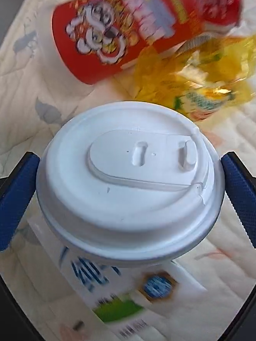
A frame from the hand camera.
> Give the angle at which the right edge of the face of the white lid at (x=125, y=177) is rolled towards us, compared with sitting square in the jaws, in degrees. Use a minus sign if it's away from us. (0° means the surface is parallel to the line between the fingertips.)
1
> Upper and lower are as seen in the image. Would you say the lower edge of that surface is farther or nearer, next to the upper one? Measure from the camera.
Nearer
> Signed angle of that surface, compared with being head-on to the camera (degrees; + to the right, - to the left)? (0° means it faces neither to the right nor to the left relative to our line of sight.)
-1
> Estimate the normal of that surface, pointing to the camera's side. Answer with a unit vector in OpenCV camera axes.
x=-0.01, y=-0.50, z=-0.87
